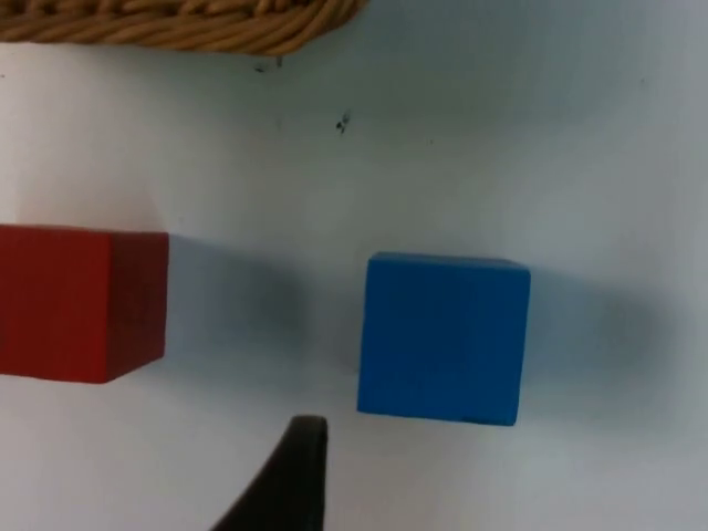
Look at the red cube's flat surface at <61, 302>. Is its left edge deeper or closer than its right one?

Deeper

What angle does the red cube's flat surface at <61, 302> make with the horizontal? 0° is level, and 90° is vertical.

1 deg

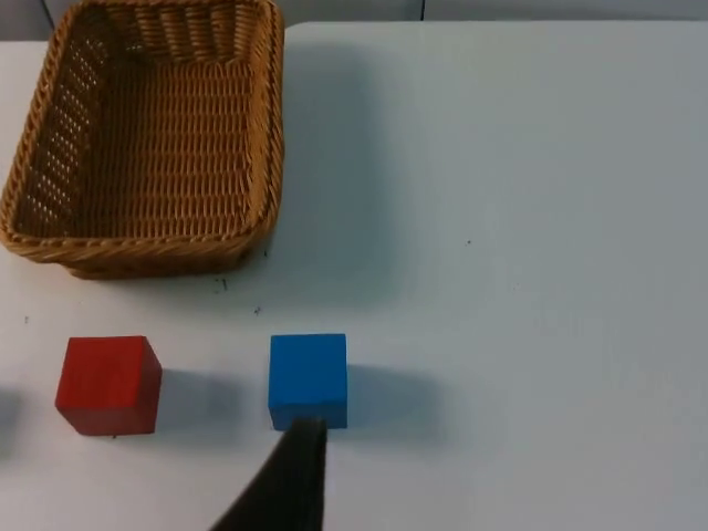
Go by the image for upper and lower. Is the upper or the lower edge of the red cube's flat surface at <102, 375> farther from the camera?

The upper edge

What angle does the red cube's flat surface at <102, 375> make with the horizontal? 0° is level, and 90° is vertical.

0 deg

